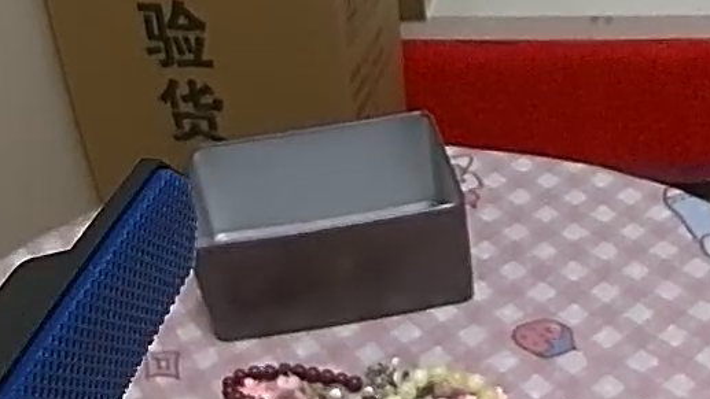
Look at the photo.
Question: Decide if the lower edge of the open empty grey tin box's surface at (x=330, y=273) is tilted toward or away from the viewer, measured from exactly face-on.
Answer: Away

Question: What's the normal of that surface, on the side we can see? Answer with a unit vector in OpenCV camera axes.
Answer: [0.13, 0.57, -0.81]

